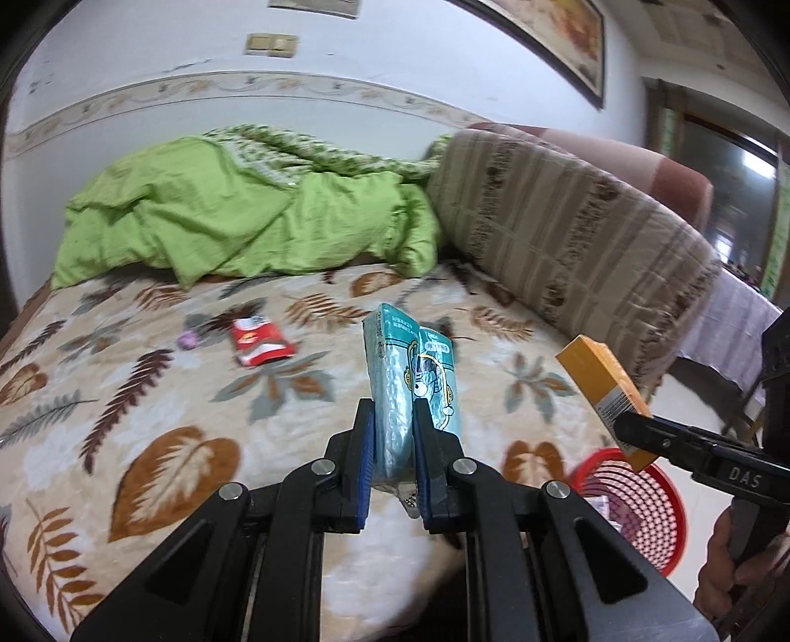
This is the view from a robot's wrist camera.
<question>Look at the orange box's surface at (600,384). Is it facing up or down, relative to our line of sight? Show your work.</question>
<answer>Normal (right, down, forward): [-0.69, -0.39, -0.61]
Result: Up.</answer>
